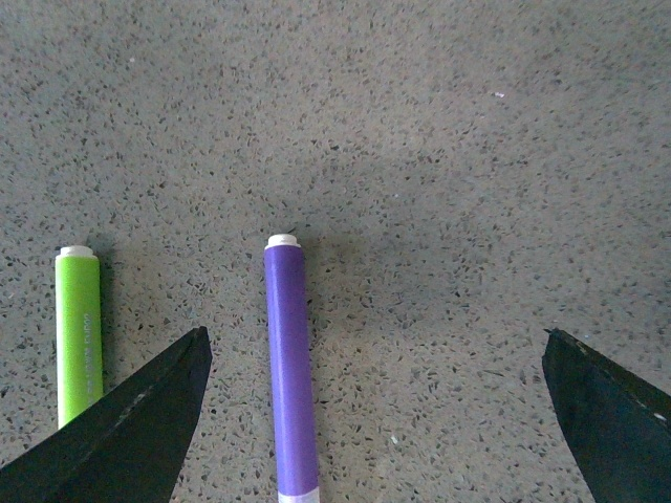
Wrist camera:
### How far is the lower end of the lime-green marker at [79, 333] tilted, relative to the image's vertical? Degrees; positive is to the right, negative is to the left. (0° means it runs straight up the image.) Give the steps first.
Ends: lower [82, 423]; upper [76, 246]
Result: 2

